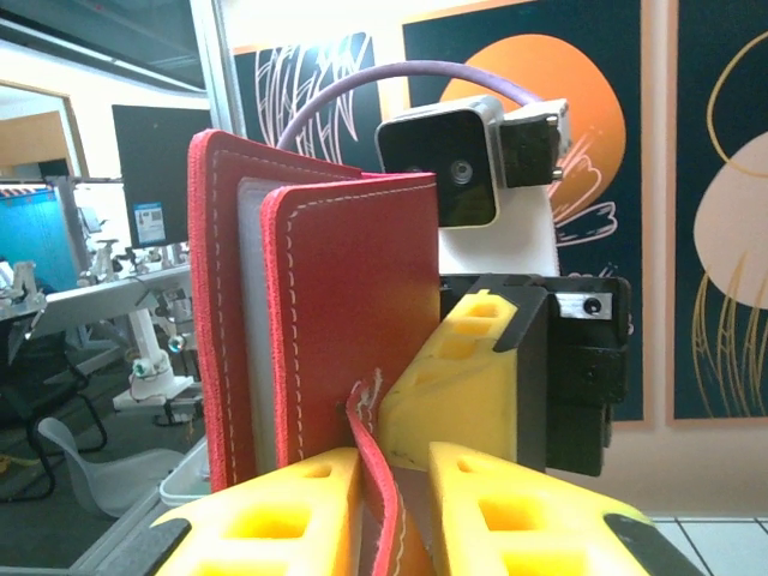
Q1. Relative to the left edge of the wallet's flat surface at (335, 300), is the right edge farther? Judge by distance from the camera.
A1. yes

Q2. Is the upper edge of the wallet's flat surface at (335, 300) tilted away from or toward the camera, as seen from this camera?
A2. toward the camera

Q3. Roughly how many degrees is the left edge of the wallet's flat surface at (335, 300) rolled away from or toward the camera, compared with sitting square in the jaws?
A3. 64° toward the camera

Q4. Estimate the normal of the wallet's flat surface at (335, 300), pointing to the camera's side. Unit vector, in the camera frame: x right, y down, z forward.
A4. (0.89, 0.08, -0.44)

